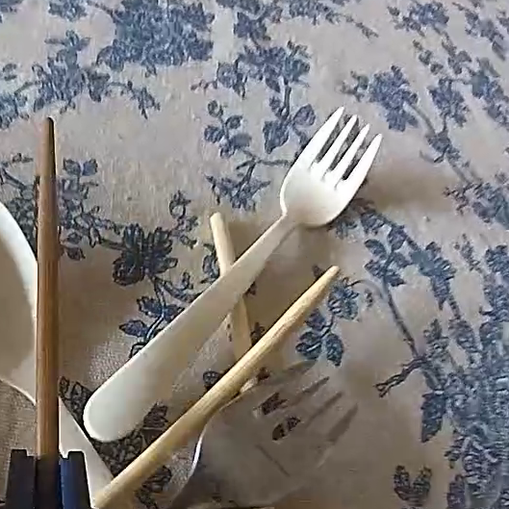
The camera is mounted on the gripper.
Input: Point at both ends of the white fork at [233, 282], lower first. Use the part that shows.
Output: [92, 436] and [366, 123]
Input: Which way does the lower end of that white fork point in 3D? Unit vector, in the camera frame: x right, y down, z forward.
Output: (-0.50, 0.56, -0.66)
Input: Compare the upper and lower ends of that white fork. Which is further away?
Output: Upper.
